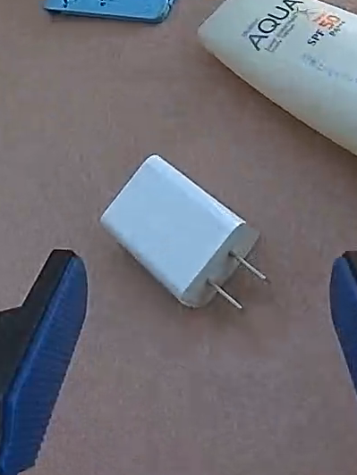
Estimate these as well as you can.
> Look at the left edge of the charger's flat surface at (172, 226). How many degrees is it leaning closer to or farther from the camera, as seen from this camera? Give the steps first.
Normal (right, down, forward): x=-0.43, y=-0.23, z=-0.87
Result: 27 degrees farther from the camera.
